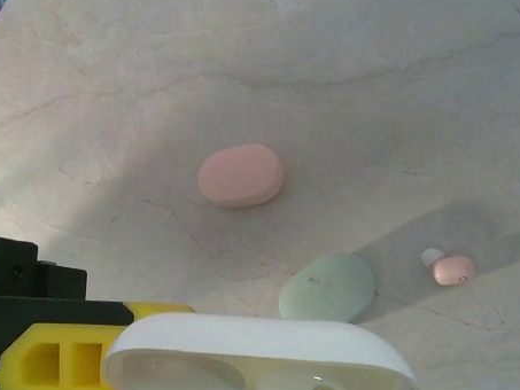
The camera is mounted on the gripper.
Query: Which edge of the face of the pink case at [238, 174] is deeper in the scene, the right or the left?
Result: The left edge
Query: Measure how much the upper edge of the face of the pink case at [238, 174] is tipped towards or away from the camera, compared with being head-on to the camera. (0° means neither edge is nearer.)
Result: 20° away from the camera
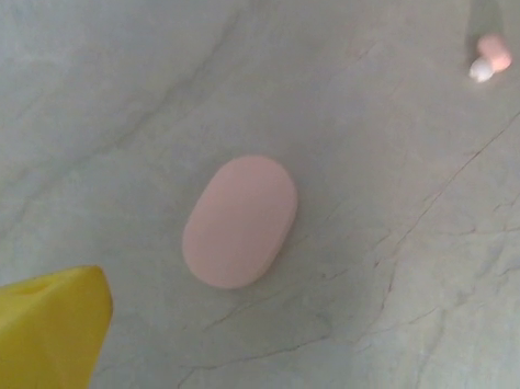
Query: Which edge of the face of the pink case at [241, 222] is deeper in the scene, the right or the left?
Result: The left edge
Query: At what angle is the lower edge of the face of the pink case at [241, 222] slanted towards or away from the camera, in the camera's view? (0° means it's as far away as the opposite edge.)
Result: 6° towards the camera
